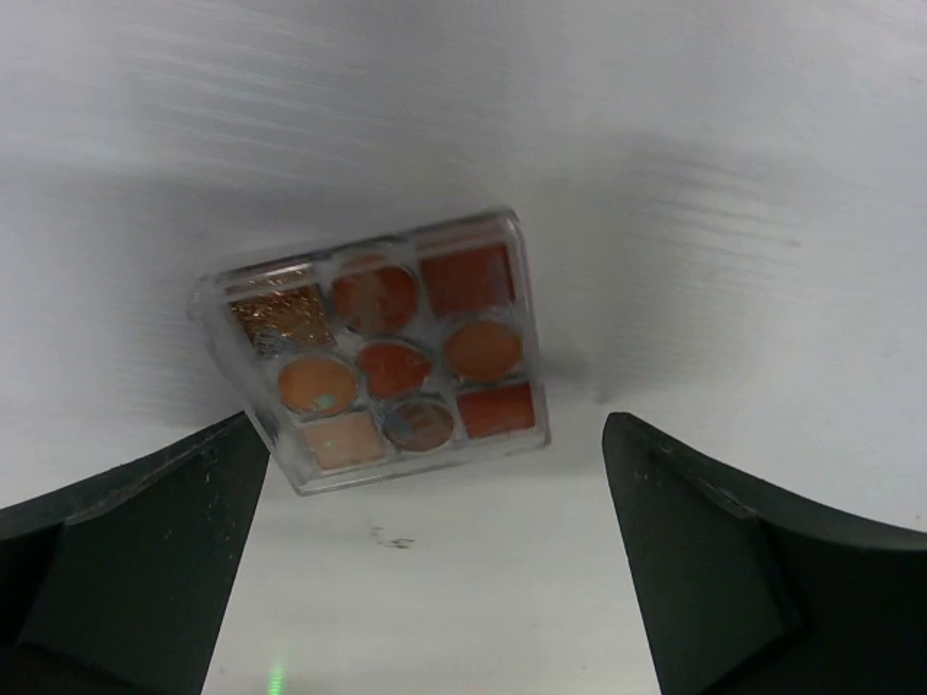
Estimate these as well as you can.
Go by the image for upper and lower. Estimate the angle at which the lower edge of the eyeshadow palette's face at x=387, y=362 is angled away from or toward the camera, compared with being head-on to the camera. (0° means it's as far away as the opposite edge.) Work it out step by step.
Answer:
Normal (right, down, forward): x=0.15, y=0.54, z=-0.83
Result: away by 34°
